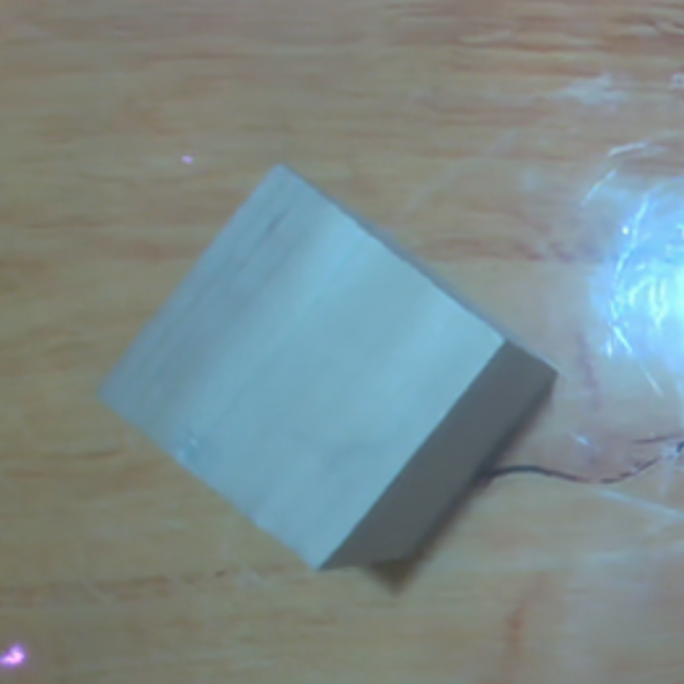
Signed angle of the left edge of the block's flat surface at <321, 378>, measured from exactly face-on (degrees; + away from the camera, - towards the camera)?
21
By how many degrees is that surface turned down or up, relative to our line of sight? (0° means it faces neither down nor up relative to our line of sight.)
5° up
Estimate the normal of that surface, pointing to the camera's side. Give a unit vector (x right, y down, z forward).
[-0.34, -0.11, -0.93]
